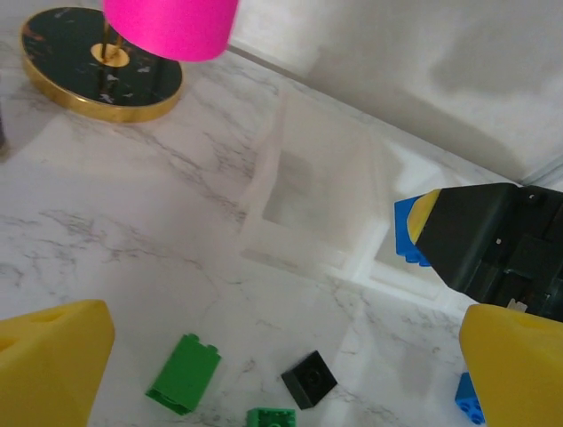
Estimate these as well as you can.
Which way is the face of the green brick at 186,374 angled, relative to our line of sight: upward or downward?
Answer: Upward.
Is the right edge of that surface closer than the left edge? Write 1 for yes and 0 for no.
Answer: 0
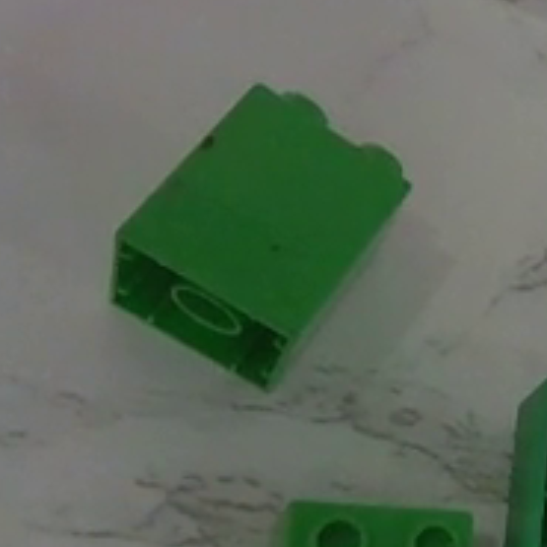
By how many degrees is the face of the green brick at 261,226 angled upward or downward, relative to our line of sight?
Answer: 23 degrees upward.
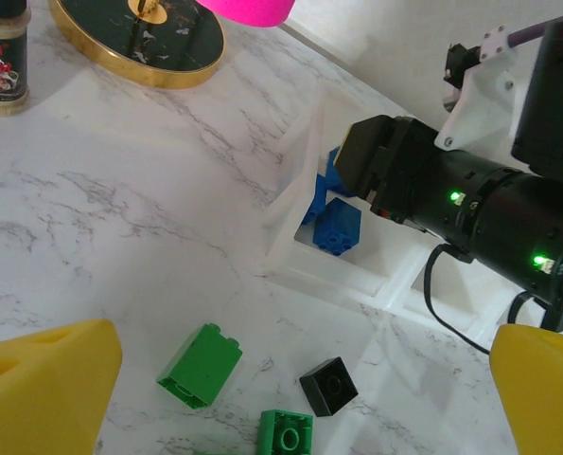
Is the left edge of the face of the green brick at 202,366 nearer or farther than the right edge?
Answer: Nearer.
